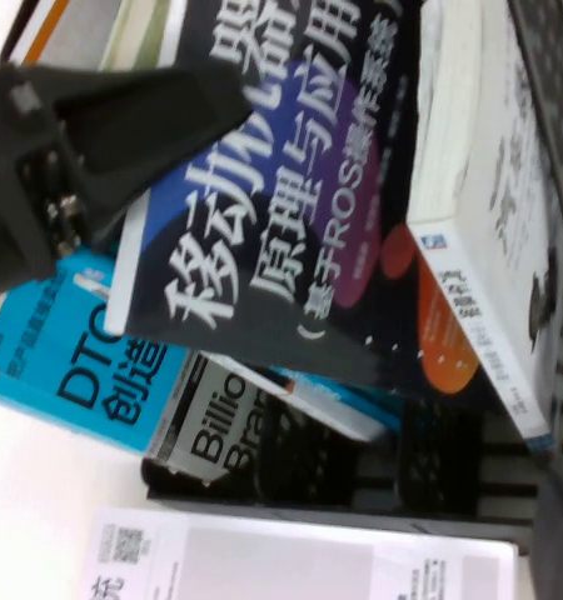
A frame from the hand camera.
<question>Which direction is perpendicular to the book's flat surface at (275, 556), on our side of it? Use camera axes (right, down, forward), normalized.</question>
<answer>x=-0.51, y=-0.38, z=-0.78</answer>
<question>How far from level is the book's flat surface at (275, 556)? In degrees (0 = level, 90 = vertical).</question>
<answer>3 degrees</answer>
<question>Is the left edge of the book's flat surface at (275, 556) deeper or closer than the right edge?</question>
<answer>deeper</answer>
